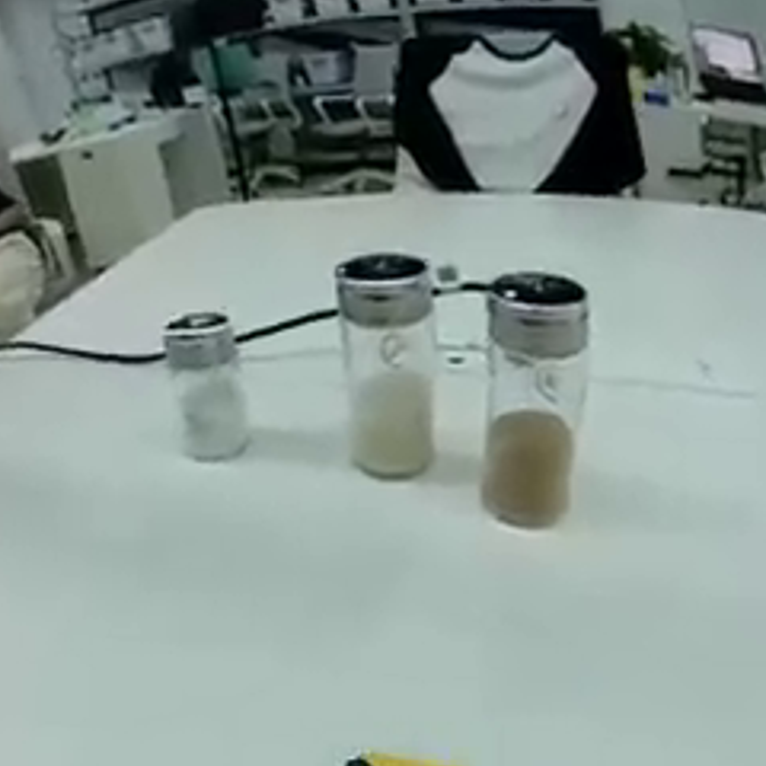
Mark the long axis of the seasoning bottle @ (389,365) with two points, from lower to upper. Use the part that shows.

(392,477) and (380,253)

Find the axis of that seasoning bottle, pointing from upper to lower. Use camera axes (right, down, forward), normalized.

x=0.04, y=0.90, z=0.43

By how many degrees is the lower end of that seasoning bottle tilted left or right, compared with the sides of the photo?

Right by 3 degrees

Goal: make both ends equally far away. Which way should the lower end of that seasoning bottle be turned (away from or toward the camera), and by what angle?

Turn it toward the camera by 25 degrees

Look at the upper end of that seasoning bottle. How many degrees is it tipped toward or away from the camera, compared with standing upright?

Away by 2 degrees

